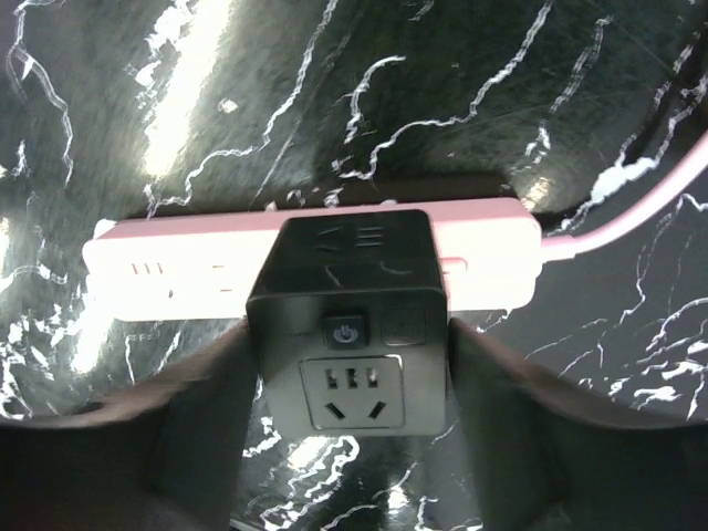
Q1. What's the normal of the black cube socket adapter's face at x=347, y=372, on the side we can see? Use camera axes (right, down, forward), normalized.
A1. x=-0.10, y=0.39, z=-0.92

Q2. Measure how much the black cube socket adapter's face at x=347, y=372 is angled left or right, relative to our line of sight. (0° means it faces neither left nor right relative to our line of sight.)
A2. left by 8 degrees

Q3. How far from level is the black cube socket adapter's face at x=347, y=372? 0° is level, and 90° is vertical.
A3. 7 degrees

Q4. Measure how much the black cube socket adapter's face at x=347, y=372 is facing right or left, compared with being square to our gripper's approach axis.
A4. left by 6 degrees

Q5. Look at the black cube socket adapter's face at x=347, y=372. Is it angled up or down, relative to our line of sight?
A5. down

